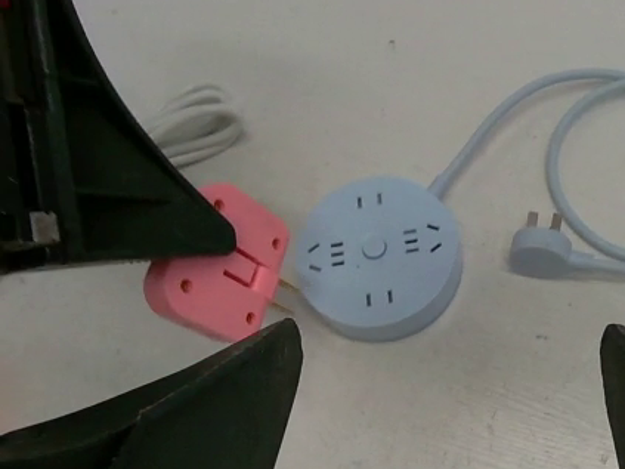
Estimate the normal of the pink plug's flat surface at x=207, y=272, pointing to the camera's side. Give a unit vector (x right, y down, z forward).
x=0.69, y=-0.10, z=-0.72
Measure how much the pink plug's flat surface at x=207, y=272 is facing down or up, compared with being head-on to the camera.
4° up
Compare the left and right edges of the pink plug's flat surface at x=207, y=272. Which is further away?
right
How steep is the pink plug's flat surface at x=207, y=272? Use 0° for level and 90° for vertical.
64°
